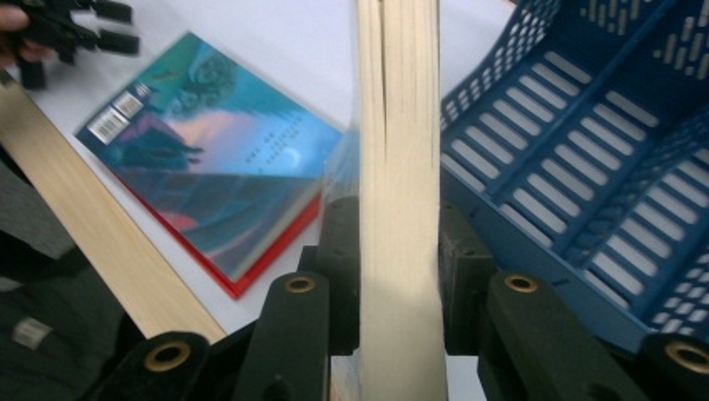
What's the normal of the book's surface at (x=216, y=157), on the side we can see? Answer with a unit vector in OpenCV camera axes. x=-0.06, y=-0.32, z=-0.94
